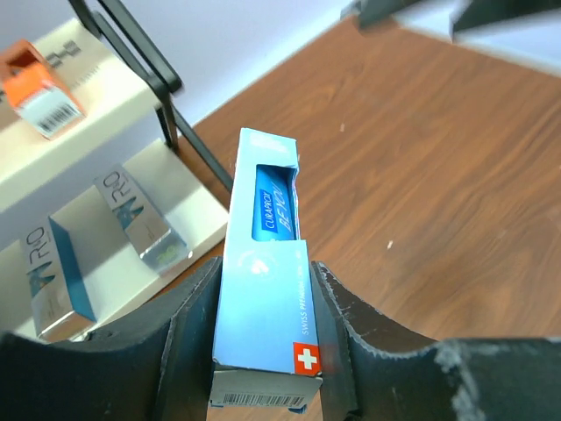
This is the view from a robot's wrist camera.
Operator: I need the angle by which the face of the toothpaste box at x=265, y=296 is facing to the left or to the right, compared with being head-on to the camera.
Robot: 11 deg to the right
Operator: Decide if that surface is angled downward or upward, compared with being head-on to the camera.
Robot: upward
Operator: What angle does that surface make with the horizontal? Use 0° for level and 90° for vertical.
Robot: 30 deg
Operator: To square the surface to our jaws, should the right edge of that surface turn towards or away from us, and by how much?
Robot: turn it 11 deg towards us
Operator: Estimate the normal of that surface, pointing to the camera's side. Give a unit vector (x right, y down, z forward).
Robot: (0.19, -0.75, -0.63)
